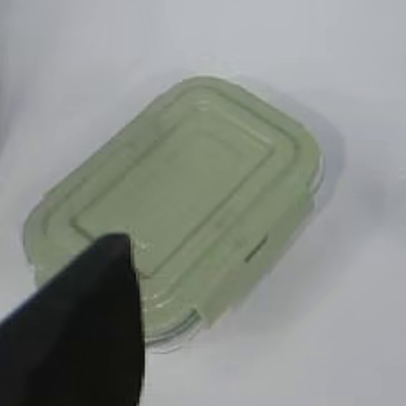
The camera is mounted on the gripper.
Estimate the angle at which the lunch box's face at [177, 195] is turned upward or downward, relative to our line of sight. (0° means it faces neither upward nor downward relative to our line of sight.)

32° upward.

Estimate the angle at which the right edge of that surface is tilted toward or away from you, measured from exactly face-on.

9° toward me.

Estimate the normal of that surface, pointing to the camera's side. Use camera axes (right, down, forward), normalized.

x=-0.12, y=-0.52, z=-0.85

